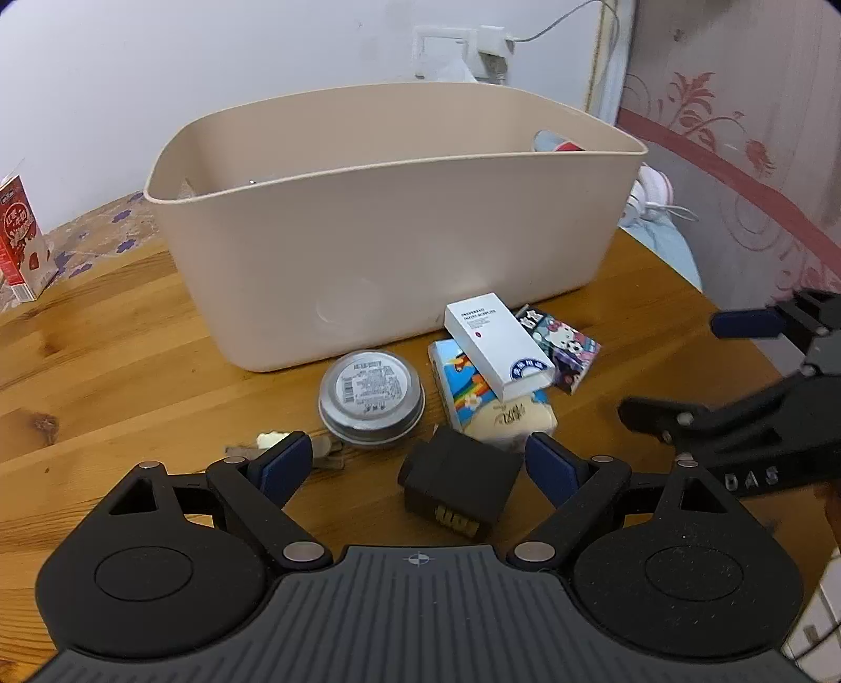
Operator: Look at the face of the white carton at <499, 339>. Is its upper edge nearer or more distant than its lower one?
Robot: more distant
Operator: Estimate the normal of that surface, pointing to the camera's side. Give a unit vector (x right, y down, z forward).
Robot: x=0.06, y=-0.71, z=-0.71
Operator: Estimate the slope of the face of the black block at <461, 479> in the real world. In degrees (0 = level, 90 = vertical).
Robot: 5 degrees
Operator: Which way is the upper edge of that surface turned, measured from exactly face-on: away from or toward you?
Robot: away
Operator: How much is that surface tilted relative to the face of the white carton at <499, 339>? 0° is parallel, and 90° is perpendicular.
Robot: 6 degrees
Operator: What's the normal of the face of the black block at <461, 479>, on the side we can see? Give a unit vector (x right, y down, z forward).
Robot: x=0.05, y=-0.62, z=-0.78
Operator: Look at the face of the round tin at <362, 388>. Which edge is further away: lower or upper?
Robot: upper
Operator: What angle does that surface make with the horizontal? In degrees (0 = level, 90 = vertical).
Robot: 2 degrees
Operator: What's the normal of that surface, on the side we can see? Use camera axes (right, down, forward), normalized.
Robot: x=0.00, y=-0.67, z=-0.74
